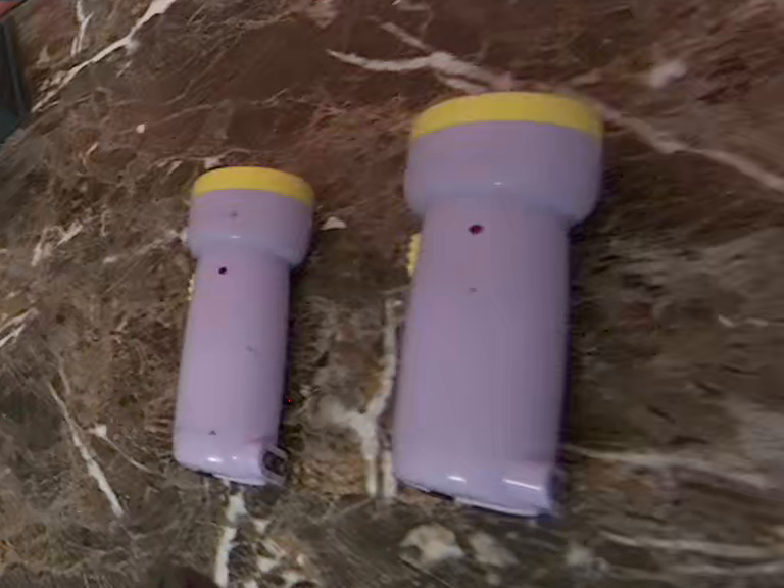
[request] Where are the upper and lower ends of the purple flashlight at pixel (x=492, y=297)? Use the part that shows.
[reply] (x=506, y=92) and (x=477, y=506)
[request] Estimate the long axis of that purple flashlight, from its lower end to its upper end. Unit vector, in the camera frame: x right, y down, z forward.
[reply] (0.11, -0.97, 0.23)
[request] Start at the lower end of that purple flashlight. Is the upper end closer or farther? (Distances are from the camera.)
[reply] farther
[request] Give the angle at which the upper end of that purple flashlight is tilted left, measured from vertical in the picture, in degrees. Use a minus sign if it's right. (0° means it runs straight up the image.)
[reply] -4
